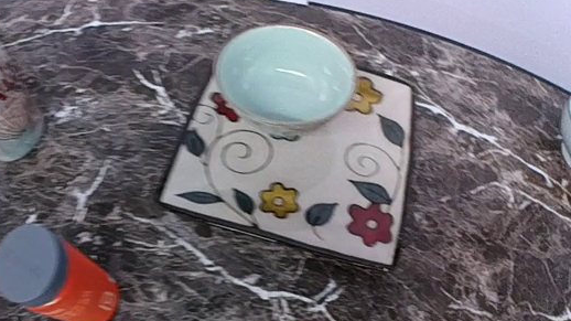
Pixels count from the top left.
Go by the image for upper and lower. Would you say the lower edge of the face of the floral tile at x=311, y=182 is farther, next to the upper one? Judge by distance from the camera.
No

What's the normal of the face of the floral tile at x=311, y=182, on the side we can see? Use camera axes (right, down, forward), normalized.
(0.06, -0.54, -0.84)

